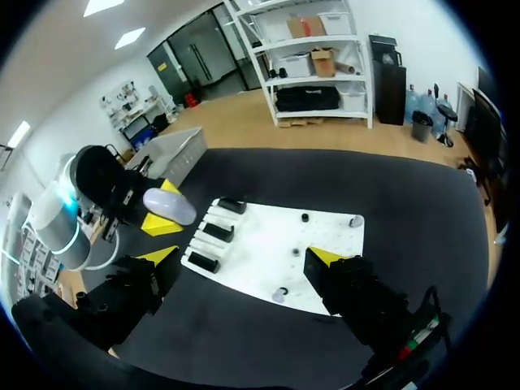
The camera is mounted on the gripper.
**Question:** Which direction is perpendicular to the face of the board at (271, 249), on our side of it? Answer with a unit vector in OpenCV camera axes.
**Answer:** [-0.28, -0.61, -0.74]

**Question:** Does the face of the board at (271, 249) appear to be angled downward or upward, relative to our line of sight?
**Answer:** up

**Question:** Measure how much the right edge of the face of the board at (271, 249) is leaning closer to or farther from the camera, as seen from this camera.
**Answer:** closer by 14°

